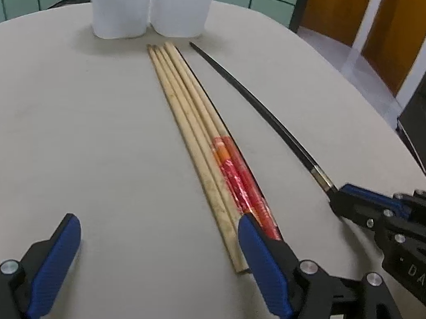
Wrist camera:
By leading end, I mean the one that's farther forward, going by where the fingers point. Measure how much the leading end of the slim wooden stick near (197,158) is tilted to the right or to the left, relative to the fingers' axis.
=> To the left by 16 degrees.
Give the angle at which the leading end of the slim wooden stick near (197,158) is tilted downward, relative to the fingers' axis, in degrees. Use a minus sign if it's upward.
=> -35
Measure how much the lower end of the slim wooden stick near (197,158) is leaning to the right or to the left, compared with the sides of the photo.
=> To the right by 22 degrees.
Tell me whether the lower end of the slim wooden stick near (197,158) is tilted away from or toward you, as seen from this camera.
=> Toward me.
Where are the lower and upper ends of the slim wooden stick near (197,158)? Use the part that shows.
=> (241,272) and (148,45)
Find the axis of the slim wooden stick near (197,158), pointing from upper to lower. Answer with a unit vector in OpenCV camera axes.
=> [0.35, 0.76, -0.54]
